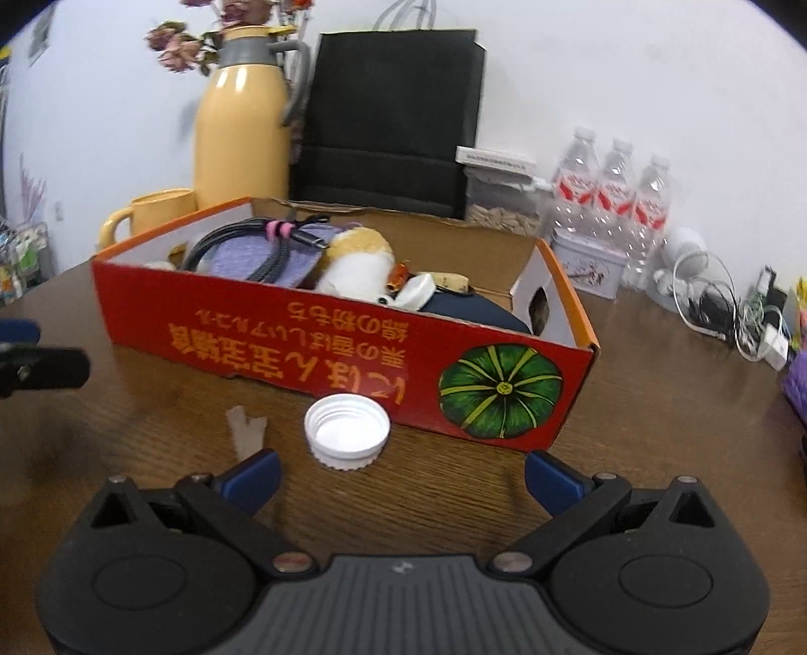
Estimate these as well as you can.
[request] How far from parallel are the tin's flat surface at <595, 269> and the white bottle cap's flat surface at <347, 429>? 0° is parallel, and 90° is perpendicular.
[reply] 82°
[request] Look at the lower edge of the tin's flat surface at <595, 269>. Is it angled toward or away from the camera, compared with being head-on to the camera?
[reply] away from the camera
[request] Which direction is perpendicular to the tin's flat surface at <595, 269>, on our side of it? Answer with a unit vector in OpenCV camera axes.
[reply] (-0.23, 0.38, -0.89)
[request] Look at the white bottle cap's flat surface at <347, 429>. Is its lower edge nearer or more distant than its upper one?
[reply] nearer
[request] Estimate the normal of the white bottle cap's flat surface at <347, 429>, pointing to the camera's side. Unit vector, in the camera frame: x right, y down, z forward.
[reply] (0.09, -0.84, -0.53)
